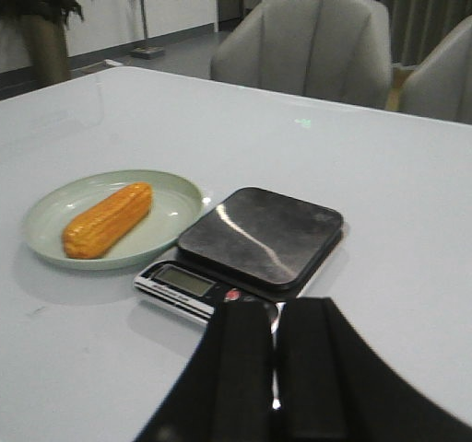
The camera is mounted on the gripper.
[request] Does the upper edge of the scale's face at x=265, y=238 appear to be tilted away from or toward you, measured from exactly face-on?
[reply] away
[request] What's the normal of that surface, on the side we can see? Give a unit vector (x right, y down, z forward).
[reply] (-0.03, -0.83, -0.56)
